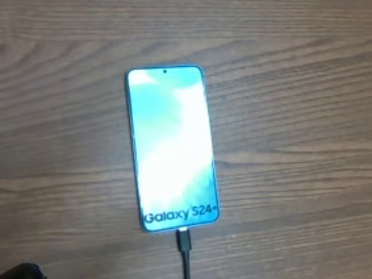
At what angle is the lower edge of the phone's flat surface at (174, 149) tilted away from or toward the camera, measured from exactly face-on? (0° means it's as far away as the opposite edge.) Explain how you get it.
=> Normal (right, down, forward): x=0.16, y=-0.09, z=-0.98
Result: 4° toward the camera
